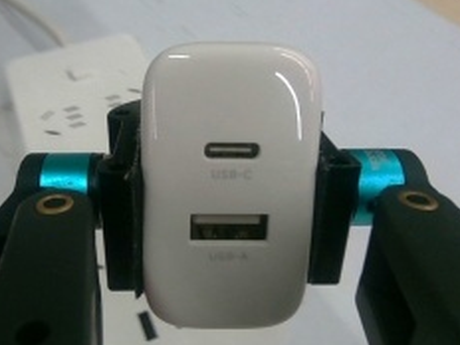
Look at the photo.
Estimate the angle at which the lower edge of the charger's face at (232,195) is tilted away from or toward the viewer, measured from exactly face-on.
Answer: Away by 13 deg.
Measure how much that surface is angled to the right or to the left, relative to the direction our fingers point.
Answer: Left by 2 deg.
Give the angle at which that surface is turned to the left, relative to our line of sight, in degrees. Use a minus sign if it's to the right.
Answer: -6
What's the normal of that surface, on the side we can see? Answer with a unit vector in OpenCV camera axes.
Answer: (0.10, 0.18, -0.98)
